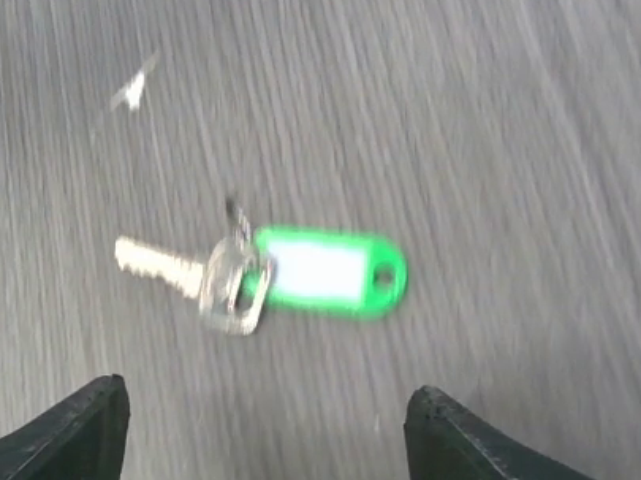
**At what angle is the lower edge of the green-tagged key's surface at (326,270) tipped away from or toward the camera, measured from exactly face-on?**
toward by 15 degrees

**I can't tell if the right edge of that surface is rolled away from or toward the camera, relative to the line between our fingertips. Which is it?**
toward

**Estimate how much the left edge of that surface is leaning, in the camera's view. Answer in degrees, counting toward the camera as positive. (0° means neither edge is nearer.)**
-12

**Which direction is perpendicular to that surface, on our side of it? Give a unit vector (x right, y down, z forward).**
(-0.21, -0.29, -0.93)

